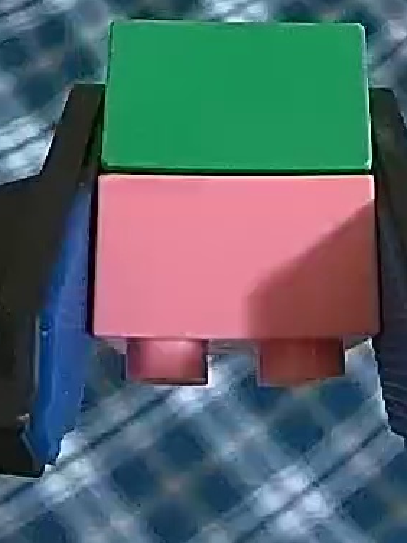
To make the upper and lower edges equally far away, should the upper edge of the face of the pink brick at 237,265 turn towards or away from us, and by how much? Turn it towards us by 1°
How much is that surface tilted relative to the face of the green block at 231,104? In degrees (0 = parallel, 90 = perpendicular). 10°
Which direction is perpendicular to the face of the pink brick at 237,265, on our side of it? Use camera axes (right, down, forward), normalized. x=-0.02, y=-0.01, z=-1.00
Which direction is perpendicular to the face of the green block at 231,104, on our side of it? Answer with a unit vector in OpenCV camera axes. x=-0.02, y=-0.19, z=-0.98
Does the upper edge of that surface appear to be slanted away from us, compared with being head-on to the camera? Yes
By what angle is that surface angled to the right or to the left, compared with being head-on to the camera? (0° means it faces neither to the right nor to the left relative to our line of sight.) 0°
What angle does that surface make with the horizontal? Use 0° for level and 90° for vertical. 8°
